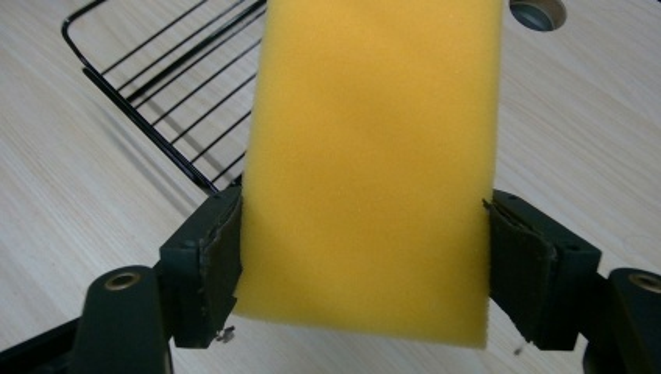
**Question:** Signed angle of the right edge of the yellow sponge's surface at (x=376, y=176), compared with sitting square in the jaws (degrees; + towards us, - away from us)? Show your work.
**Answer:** Normal (right, down, forward): [-0.05, -0.06, -1.00]
Line between the fingertips: [1.00, 0.01, 0.01]
Result: 3

